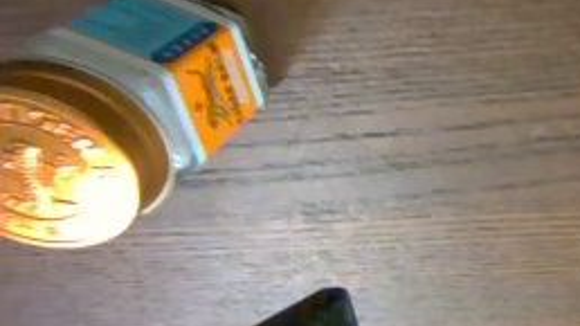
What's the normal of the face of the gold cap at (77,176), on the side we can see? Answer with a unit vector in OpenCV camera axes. x=-0.38, y=0.51, z=-0.77
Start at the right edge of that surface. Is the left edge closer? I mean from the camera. no
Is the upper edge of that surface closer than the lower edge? yes
